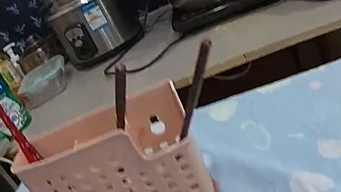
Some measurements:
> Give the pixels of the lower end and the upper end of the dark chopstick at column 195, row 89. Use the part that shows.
column 182, row 140 and column 207, row 38
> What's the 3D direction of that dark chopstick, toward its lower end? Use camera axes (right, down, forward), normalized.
(-0.12, 0.69, 0.71)
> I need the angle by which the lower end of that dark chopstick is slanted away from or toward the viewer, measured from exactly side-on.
away by 45 degrees
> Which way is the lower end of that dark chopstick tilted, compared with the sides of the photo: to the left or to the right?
left
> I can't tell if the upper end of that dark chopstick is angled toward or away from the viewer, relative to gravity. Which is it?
toward
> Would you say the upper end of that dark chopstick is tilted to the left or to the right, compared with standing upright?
right
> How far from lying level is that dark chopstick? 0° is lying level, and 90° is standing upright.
55 degrees
